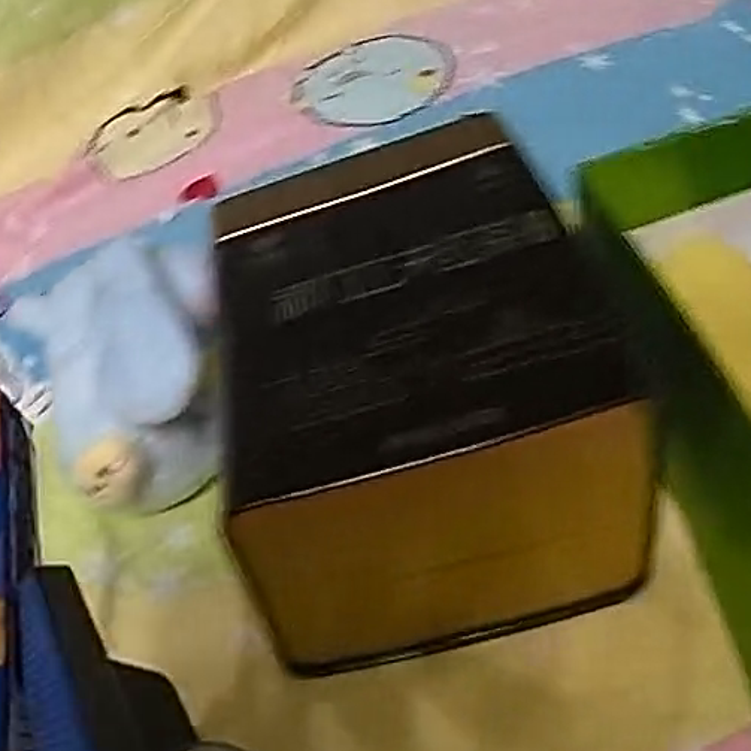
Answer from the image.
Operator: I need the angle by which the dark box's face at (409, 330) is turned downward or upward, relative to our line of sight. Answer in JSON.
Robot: {"direction": "up", "degrees": 46}
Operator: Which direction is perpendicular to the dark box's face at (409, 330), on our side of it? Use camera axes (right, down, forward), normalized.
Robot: [-0.22, -0.68, -0.70]
